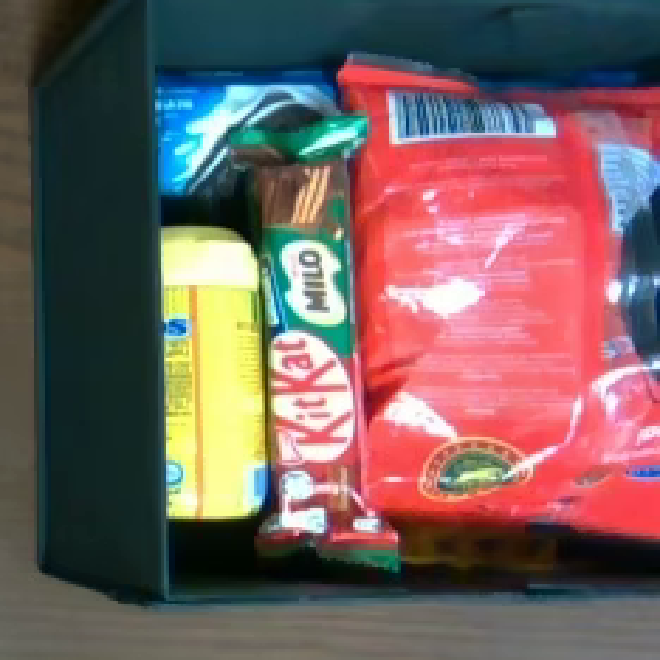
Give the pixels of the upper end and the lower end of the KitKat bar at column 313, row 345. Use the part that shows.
column 298, row 120 and column 326, row 567

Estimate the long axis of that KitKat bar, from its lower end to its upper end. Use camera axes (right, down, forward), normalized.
x=-0.08, y=-0.99, z=0.13

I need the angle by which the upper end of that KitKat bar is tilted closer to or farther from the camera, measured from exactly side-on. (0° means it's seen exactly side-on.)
7 deg farther from the camera.

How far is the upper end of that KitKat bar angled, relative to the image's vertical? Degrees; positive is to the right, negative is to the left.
-4

